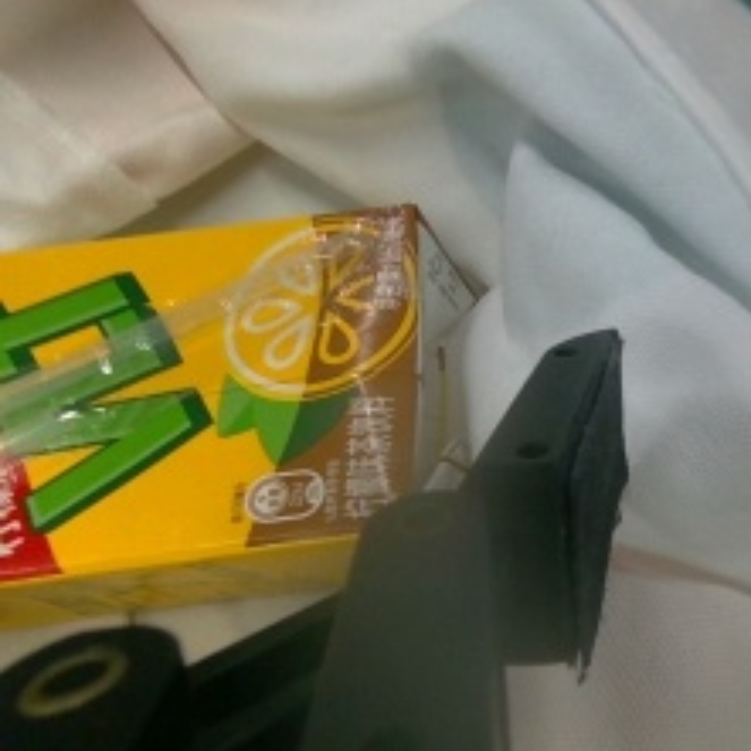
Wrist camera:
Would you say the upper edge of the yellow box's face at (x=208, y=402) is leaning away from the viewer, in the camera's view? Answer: Yes.
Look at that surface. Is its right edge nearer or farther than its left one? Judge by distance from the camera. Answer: Nearer.
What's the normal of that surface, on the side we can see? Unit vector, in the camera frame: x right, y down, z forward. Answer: x=-0.41, y=-0.37, z=-0.83
